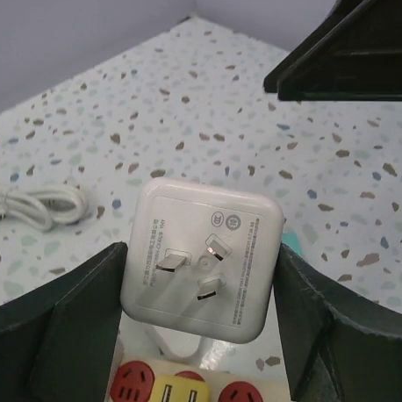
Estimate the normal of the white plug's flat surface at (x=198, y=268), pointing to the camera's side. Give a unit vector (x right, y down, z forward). [-0.11, -0.05, -0.99]
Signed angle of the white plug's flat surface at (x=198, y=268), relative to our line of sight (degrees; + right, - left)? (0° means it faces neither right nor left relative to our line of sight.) -7
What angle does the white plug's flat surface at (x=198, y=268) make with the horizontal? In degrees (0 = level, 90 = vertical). 36 deg.
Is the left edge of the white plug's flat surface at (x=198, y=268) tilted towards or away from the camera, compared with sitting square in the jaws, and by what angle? Away by 5 deg.
